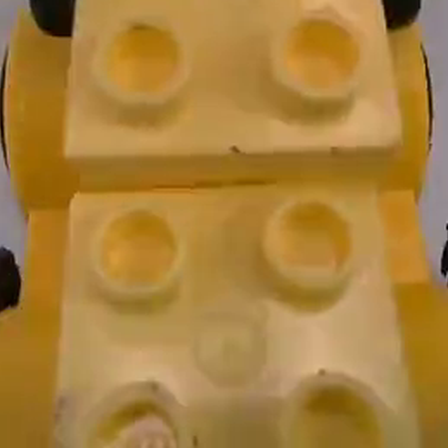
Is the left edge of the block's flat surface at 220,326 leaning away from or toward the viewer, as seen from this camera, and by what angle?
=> 0°
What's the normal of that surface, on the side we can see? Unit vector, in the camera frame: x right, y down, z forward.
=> (0.00, -0.25, -0.97)
